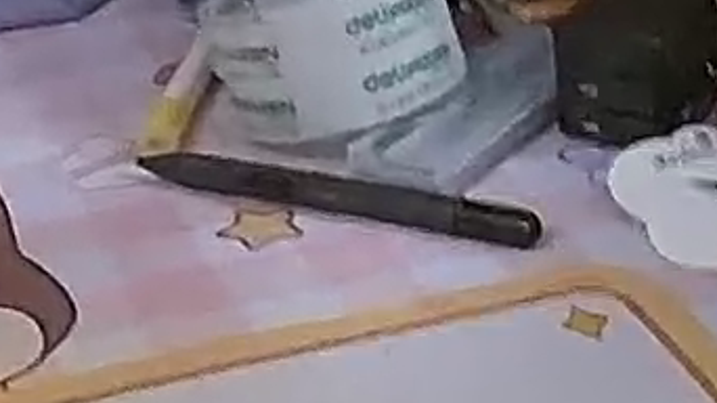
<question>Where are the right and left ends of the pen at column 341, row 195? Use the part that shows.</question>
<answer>column 543, row 234 and column 137, row 162</answer>
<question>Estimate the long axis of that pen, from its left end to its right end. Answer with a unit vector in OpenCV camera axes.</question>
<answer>[0.89, 0.13, -0.43]</answer>
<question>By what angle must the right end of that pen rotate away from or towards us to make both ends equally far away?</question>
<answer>Turn it 27° away from us.</answer>
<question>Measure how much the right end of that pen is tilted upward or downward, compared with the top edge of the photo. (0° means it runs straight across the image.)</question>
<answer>10° down.</answer>
